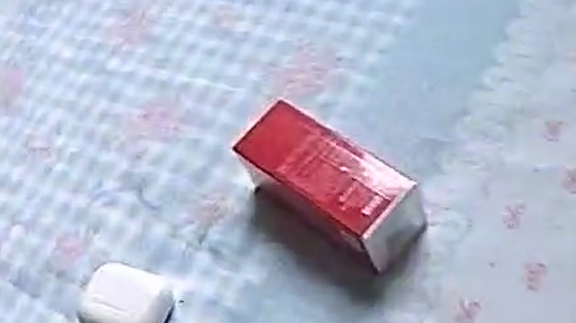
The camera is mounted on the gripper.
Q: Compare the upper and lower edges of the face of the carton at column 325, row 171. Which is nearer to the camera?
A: Lower
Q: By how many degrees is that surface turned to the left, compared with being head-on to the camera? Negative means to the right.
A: 19
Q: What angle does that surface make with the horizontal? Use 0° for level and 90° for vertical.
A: 2°
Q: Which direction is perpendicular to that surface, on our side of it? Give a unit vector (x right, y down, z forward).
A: (-0.31, -0.54, -0.78)
